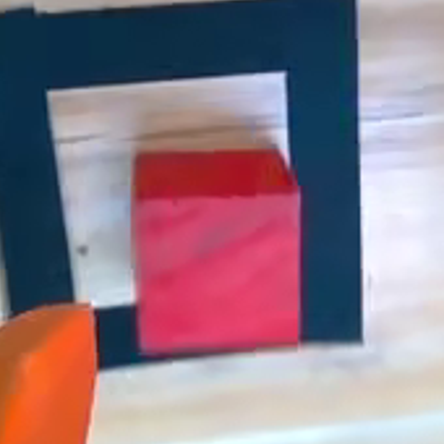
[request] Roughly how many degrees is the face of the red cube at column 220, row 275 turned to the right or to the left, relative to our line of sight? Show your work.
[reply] Normal (right, down, forward): (0.10, 0.30, -0.95)
Result: 6 degrees to the right
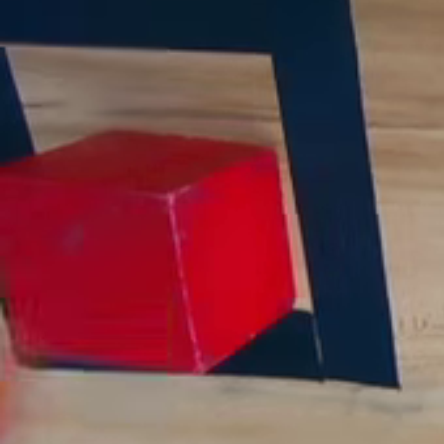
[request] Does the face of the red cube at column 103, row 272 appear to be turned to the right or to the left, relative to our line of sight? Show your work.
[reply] Normal (right, down, forward): (-0.55, 0.26, -0.80)
Result: To the left
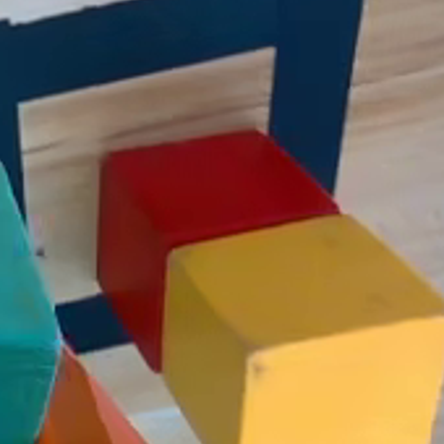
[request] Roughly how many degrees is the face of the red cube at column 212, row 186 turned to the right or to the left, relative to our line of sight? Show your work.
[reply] Normal (right, down, forward): (0.06, -0.83, -0.55)
Result: 6 degrees to the right
